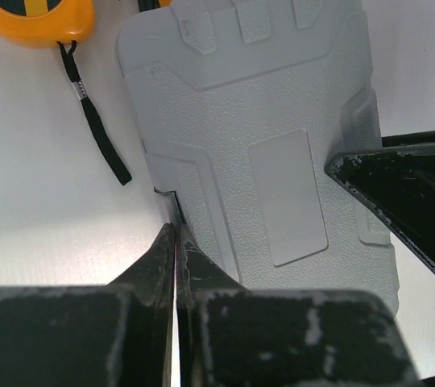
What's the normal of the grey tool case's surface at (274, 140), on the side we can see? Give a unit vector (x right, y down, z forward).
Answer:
[0.31, 0.19, -0.93]
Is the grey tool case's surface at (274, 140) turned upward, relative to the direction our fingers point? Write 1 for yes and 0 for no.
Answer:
1
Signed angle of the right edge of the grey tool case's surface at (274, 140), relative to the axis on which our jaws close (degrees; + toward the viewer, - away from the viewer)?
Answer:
-11
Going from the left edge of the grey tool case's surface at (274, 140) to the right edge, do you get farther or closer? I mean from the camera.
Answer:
farther
